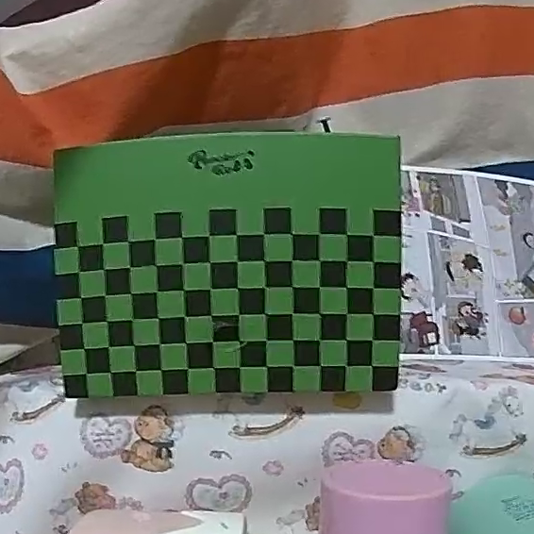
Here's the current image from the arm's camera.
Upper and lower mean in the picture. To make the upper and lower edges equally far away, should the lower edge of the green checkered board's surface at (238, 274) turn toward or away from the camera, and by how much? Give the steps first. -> Normal (right, down, forward): x=0.01, y=0.00, z=-1.00
Result: turn it 1 degree toward the camera
